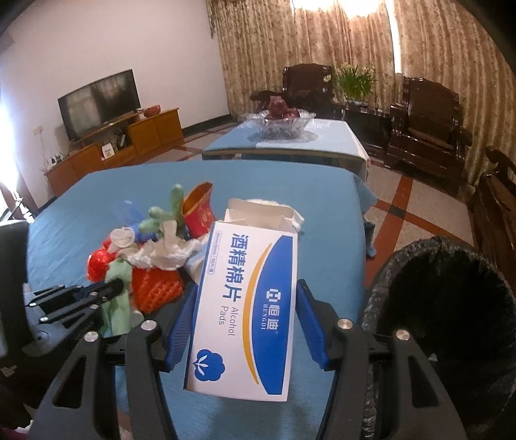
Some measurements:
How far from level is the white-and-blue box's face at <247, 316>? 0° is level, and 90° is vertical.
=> 23 degrees.
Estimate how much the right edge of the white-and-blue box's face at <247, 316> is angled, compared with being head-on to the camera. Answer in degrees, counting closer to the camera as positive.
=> -5
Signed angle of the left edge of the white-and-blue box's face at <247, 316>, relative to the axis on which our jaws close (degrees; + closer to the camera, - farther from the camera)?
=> 5
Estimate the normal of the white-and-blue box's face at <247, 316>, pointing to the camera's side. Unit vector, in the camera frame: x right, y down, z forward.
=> [0.13, -0.54, -0.83]
